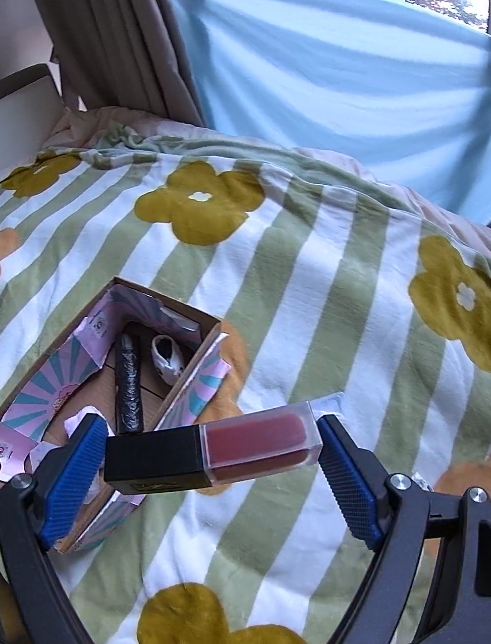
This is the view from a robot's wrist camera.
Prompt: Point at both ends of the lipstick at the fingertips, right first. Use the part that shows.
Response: 318,428 and 102,469

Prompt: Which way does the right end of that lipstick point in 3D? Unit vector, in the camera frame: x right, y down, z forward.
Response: (0.97, -0.21, 0.12)

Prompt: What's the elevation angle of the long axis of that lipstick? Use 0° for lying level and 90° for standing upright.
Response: 2 degrees

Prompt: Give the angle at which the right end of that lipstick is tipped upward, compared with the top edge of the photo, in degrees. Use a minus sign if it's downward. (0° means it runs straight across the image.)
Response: 11

